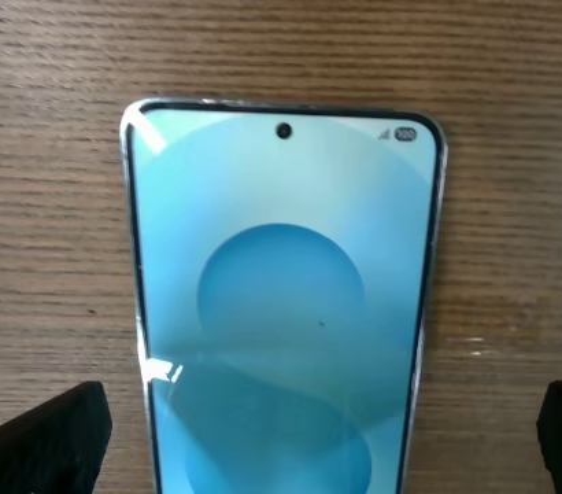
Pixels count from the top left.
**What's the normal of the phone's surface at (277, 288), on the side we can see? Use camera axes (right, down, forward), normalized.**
(-0.09, 0.30, -0.95)

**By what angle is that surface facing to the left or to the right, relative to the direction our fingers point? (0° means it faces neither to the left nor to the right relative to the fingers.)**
Right by 1 degree

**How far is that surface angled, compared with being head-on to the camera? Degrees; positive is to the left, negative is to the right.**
6

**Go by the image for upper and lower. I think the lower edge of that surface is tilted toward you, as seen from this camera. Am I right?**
No

